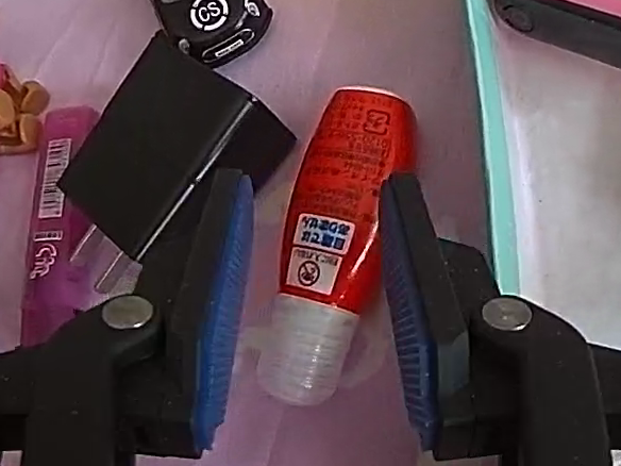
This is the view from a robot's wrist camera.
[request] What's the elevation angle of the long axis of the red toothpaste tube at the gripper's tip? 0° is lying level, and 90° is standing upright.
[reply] 4°
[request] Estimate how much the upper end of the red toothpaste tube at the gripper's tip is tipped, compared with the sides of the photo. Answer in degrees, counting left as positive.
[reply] -14
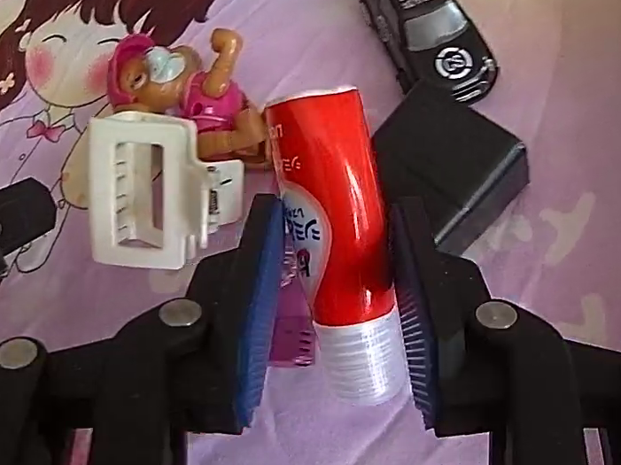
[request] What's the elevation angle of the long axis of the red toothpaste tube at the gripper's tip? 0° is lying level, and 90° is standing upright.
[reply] 33°
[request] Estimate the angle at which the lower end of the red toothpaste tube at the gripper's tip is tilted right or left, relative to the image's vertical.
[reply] 10° right
